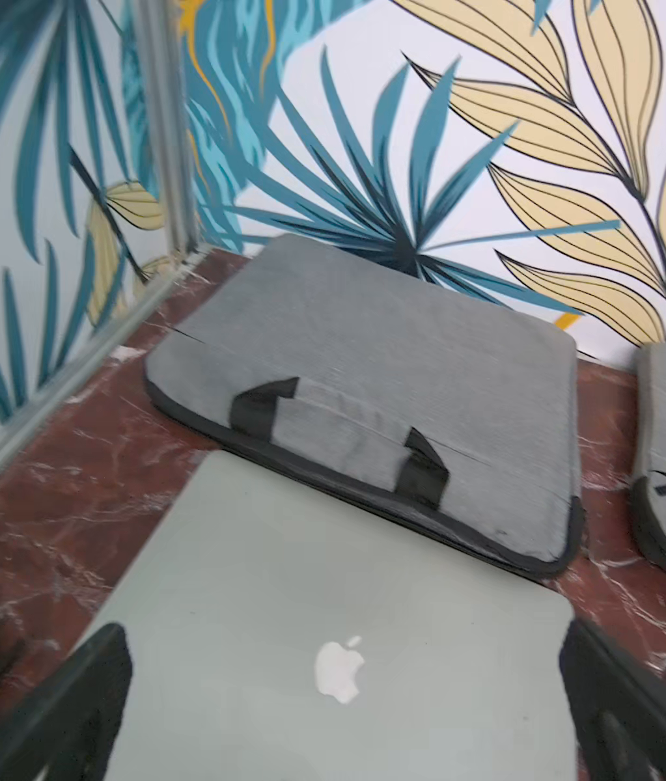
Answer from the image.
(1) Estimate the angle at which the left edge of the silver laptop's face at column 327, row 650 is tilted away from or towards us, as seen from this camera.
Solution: towards us by 7°
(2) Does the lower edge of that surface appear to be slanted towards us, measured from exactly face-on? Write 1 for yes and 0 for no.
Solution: 1
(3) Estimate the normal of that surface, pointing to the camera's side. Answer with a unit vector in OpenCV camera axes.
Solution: (0.12, -0.69, -0.71)
